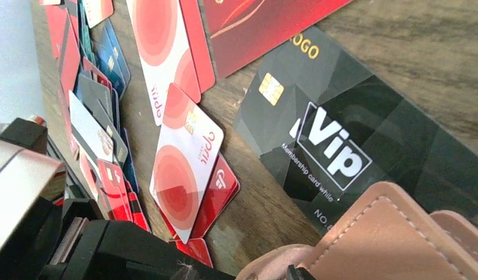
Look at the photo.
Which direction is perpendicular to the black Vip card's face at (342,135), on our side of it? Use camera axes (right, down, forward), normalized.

(-0.74, 0.10, -0.67)

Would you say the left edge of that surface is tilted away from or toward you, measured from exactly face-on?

Away

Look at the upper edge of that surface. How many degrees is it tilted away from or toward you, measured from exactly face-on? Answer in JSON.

{"direction": "toward", "degrees": 5}

